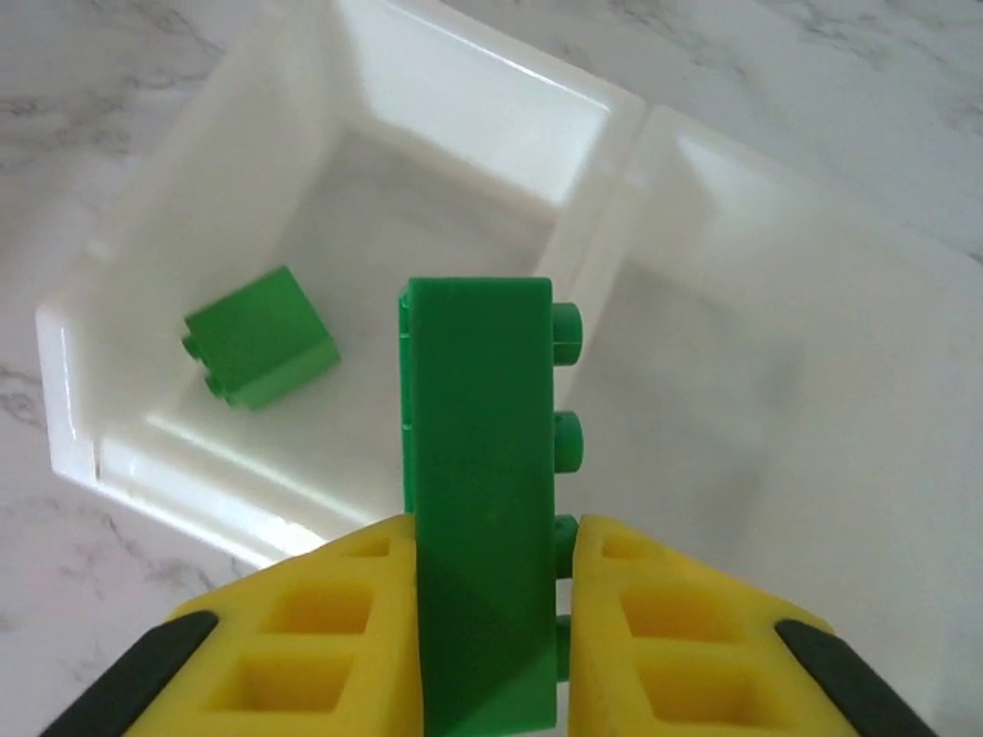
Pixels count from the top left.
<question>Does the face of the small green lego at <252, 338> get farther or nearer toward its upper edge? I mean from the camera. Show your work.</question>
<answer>Normal (right, down, forward): (0.15, -0.21, -0.97)
Result: farther</answer>
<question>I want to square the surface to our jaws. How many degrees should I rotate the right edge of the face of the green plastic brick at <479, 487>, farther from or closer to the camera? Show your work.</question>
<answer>Normal (right, down, forward): (0.06, 0.02, -1.00)
Line between the fingertips: (1.00, 0.01, -0.01)
Result: turn it 4° closer to the camera</answer>
